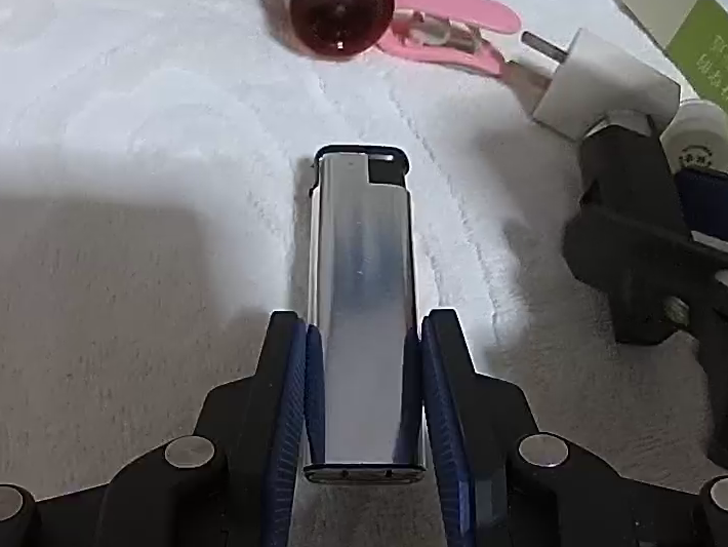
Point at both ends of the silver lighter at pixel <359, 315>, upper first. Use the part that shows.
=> <359, 144> and <358, 484>
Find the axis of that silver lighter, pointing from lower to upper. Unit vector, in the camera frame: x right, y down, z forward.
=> [0.00, -0.85, 0.52]
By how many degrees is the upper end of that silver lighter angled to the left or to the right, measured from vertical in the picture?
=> 0°
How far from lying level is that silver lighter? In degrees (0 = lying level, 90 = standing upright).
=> 1°
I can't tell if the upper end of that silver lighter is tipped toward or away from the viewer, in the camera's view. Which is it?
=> away
